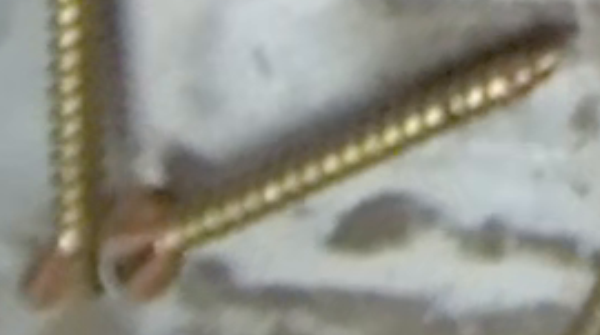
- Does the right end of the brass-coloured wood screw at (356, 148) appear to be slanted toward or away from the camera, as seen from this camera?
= toward
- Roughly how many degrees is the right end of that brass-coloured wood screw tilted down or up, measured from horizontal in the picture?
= up by 26°
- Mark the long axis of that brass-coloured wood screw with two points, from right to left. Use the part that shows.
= (565, 46) and (115, 266)
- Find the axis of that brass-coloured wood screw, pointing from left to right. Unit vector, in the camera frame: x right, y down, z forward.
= (0.68, -0.23, -0.69)
